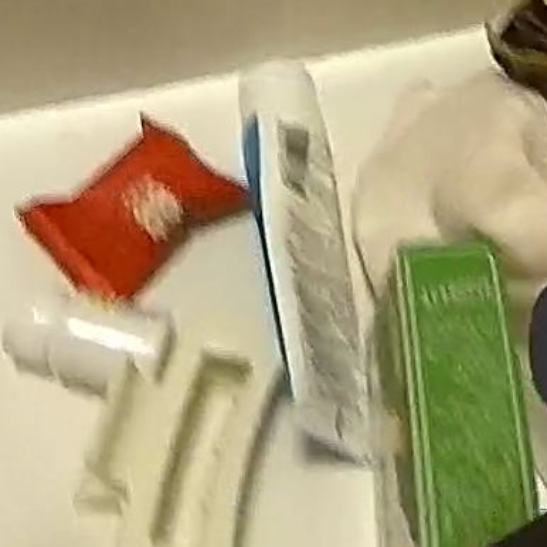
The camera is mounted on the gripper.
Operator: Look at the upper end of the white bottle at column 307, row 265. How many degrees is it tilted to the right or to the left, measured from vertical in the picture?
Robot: 9° to the left.
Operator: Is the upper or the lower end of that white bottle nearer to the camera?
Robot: The lower end.
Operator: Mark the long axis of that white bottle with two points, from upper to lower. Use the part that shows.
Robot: column 273, row 63 and column 339, row 466
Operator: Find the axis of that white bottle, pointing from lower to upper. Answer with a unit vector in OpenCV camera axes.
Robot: [-0.13, -0.87, 0.47]
